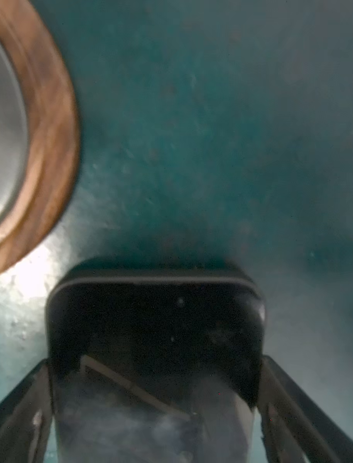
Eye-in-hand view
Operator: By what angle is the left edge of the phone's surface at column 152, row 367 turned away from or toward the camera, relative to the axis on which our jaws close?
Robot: 0°
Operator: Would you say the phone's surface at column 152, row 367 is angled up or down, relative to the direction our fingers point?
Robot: up
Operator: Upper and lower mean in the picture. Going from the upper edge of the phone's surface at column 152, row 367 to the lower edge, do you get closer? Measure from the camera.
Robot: no
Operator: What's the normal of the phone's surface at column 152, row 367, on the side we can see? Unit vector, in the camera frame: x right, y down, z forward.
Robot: x=0.09, y=0.16, z=-0.98
